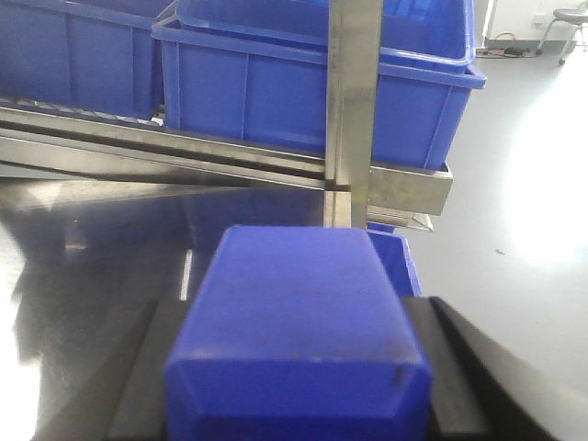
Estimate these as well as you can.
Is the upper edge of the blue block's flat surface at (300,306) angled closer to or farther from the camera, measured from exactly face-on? farther
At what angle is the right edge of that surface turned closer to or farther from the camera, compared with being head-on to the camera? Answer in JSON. {"direction": "closer", "degrees": 2}
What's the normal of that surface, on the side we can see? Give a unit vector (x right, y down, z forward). [-0.03, -0.93, -0.37]
